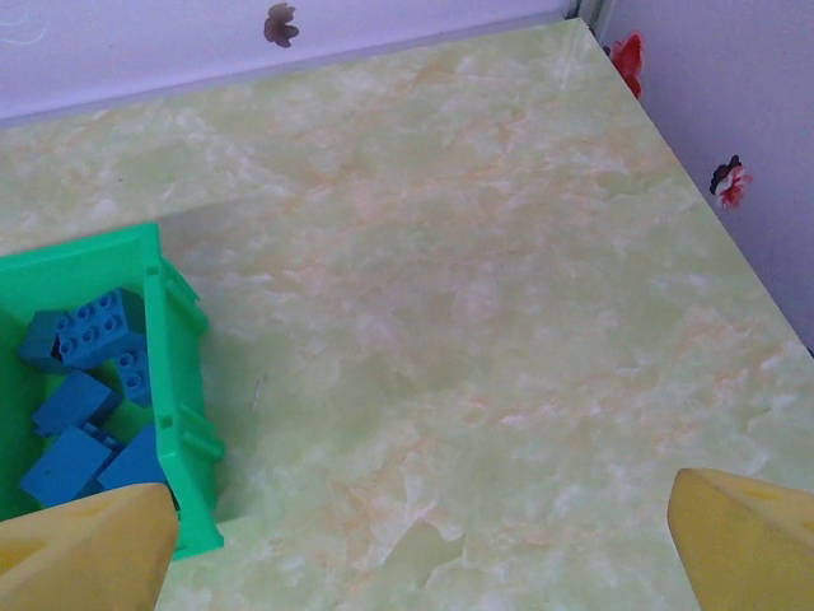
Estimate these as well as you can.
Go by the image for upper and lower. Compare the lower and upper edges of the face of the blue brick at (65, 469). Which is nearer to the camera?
Lower
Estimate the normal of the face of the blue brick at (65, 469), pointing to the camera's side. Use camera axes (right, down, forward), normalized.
x=0.01, y=-0.44, z=-0.90
